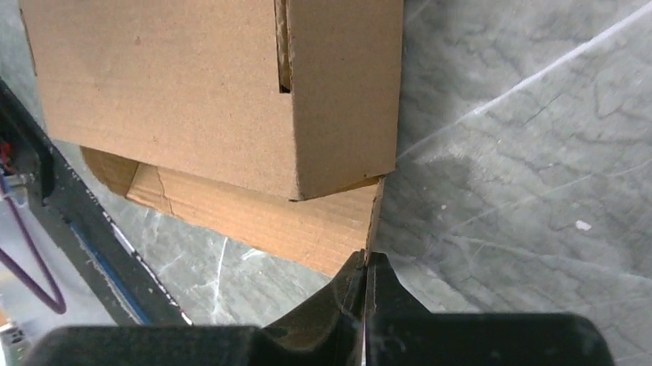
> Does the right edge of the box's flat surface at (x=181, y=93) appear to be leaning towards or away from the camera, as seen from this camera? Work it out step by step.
Normal (right, down, forward): [-0.66, 0.19, -0.73]
Result: Towards the camera.
